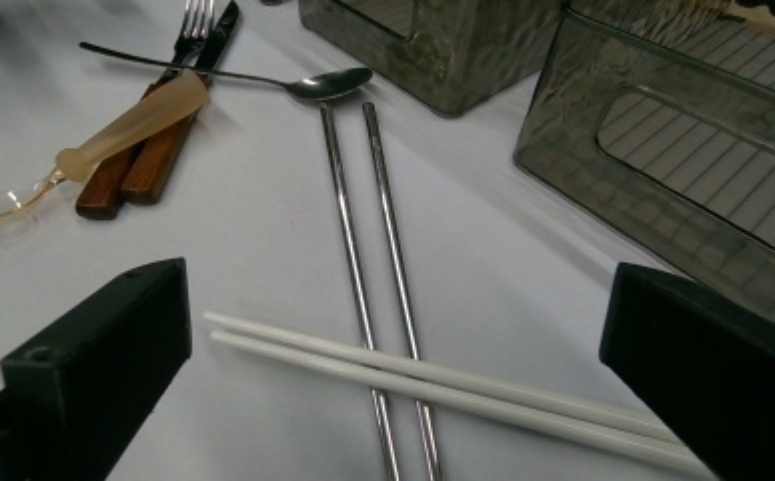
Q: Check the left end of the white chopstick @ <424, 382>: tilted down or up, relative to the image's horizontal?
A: Up
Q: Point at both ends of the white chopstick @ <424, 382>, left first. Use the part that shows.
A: <201, 324> and <712, 455>
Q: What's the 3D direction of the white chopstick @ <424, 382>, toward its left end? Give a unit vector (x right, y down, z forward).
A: x=-0.98, y=-0.20, z=0.08
